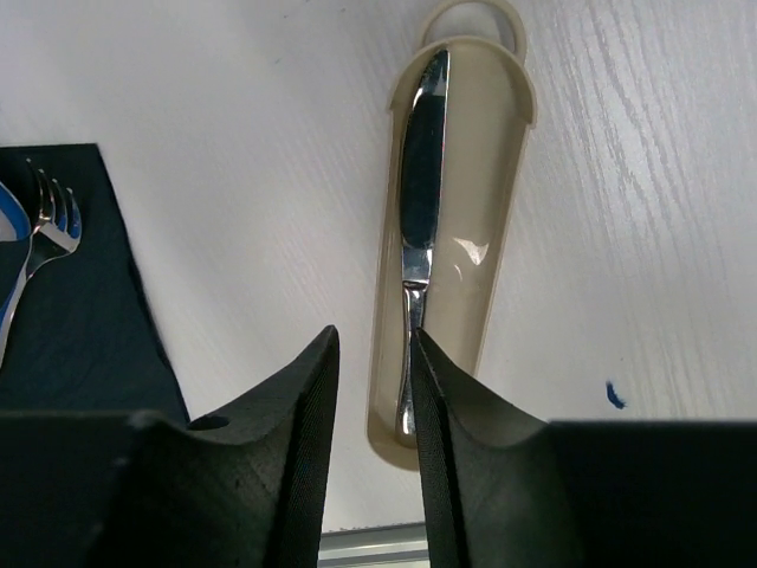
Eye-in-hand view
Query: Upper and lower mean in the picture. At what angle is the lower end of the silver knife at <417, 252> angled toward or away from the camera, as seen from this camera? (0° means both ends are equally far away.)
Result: 29 degrees away
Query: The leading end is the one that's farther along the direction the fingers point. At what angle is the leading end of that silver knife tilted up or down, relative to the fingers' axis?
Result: 69 degrees up
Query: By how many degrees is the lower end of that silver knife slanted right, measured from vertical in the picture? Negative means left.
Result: -5
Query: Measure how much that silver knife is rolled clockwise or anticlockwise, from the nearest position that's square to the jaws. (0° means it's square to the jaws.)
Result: 2 degrees clockwise
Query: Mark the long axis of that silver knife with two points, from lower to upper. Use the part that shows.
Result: <401, 444> and <433, 48>
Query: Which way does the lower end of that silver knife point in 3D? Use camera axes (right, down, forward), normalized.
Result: [-0.03, 0.88, 0.48]
